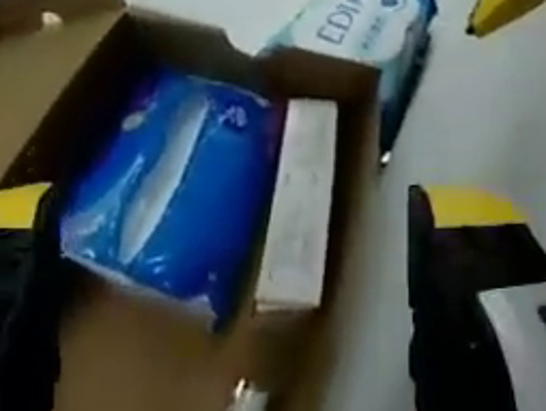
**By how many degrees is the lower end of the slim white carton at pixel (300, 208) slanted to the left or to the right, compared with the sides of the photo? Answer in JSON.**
{"direction": "left", "degrees": 7}

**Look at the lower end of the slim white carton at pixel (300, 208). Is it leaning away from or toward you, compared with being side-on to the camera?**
toward

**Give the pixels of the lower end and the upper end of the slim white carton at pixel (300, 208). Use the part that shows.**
(285, 316) and (311, 99)

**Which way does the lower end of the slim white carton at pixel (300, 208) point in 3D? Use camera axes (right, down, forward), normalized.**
x=-0.12, y=0.89, z=-0.44

